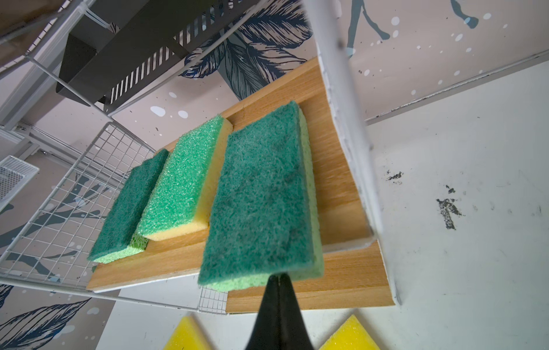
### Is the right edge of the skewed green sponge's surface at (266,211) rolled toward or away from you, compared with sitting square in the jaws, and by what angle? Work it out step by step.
Normal (right, down, forward): [-0.50, -0.50, -0.71]
Line between the fingertips: [1.00, 0.00, -0.01]
Result: 29° toward

